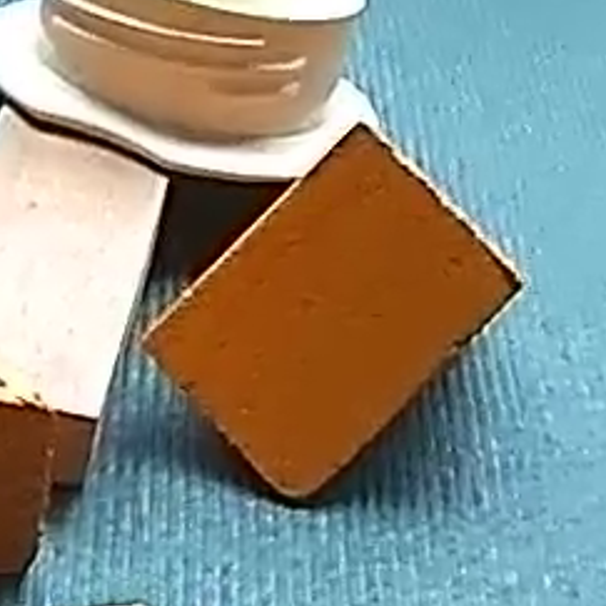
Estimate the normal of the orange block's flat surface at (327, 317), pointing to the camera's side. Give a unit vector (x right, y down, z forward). (0.04, 0.04, -1.00)
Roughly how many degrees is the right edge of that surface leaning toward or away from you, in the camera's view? 3 degrees away from me.
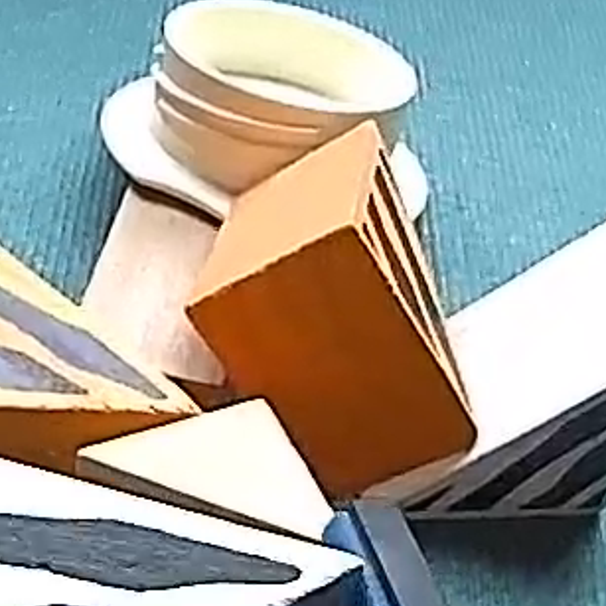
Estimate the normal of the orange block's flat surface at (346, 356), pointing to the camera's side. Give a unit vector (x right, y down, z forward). (-0.11, 0.43, -0.90)
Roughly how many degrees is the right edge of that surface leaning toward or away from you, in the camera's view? 5 degrees toward me.
